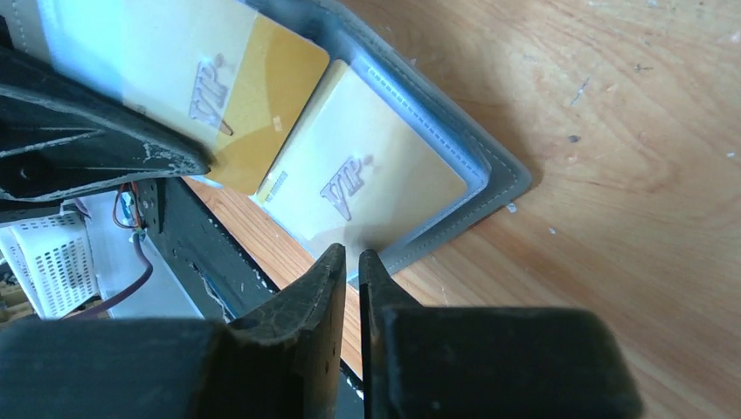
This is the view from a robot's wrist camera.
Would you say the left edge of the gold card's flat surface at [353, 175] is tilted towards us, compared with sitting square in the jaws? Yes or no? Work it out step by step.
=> Normal (right, down, forward): (-0.44, 0.48, -0.75)
Line between the fingertips: (1.00, -0.01, -0.01)
Result: no
